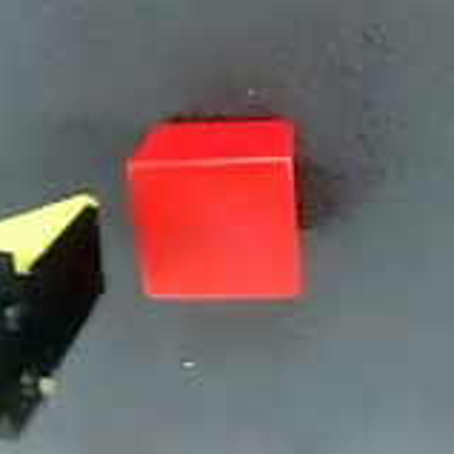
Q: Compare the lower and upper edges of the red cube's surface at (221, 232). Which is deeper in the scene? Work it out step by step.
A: Normal (right, down, forward): (-0.11, 0.40, -0.91)
Result: Lower.
